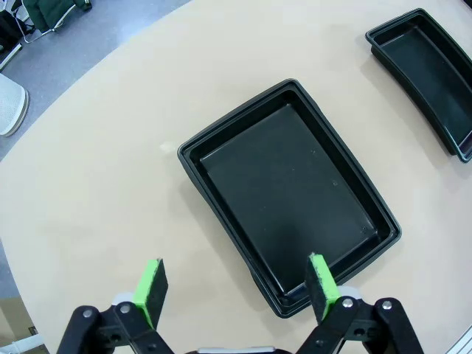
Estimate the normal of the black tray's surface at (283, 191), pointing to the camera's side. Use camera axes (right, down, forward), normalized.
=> (-0.12, -0.18, -0.98)
